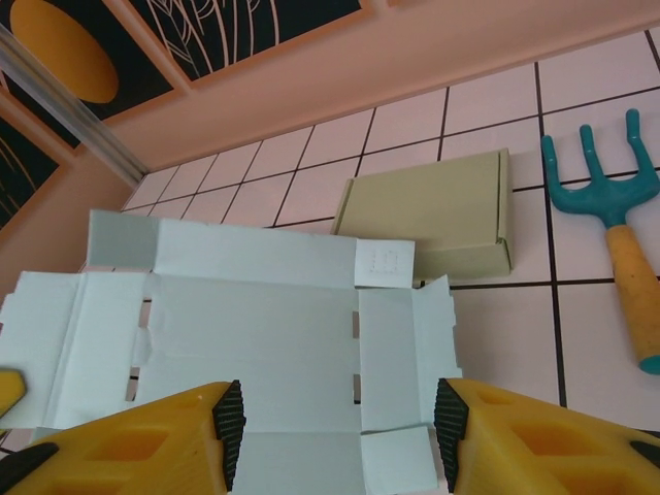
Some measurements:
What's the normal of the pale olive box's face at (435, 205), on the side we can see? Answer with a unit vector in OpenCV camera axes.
[-0.46, -0.59, -0.67]
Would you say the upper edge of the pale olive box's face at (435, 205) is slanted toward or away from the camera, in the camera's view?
away
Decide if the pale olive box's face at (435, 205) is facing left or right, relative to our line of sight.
left
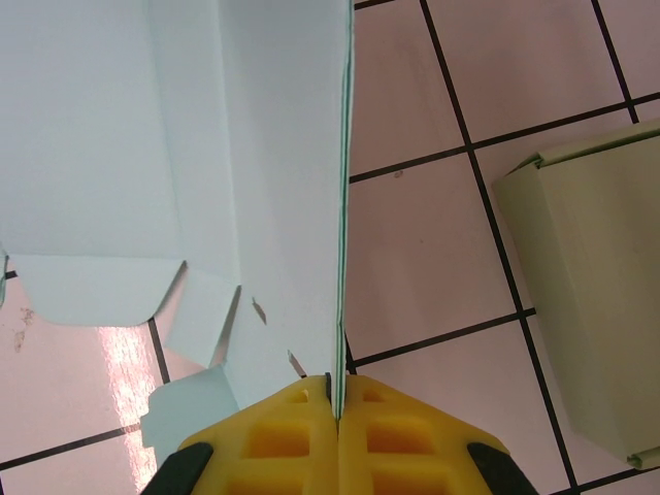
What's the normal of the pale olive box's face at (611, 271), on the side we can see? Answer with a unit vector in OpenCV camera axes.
[0.00, -0.07, -1.00]
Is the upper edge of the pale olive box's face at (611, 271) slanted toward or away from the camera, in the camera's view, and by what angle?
away by 2°
